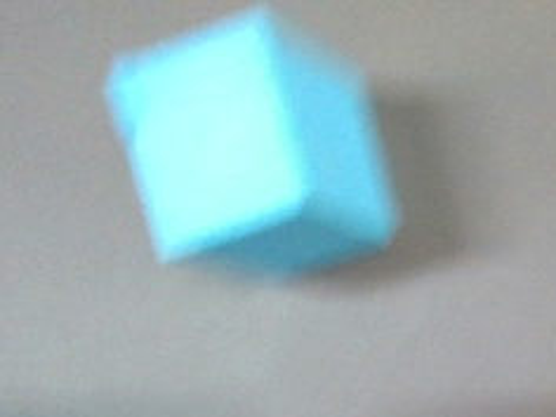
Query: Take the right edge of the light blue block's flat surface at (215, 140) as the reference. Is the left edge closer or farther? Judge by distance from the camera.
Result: farther
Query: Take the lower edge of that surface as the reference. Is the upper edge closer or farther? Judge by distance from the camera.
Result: farther
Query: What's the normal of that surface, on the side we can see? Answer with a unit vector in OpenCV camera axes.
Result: (-0.56, -0.18, -0.81)
